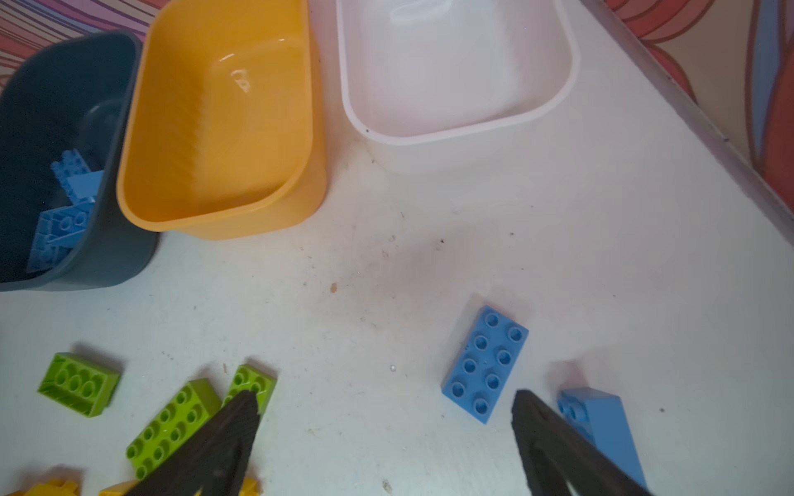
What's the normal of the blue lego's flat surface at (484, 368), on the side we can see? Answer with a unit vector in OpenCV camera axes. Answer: [-0.11, -0.29, -0.95]
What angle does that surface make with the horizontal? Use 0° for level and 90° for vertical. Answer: 1°
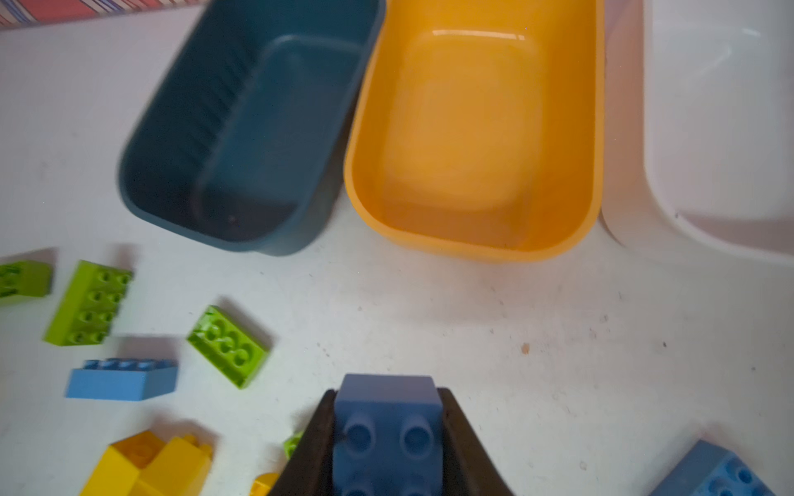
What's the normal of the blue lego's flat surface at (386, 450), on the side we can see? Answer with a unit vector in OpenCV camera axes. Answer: [0.06, -0.09, -0.99]
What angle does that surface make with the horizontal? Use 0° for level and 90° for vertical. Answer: 11°
